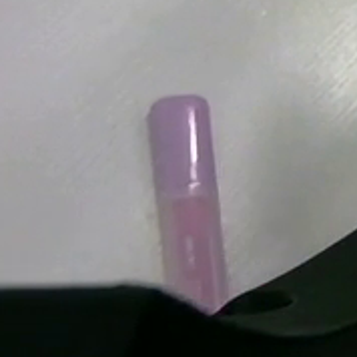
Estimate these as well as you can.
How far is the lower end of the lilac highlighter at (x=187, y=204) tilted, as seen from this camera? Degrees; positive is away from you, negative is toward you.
0

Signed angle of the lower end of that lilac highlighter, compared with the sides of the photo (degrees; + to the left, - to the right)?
-5

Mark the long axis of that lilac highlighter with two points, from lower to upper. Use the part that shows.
(x=197, y=315) and (x=178, y=95)

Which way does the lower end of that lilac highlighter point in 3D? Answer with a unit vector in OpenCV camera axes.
(0.11, 0.99, -0.04)

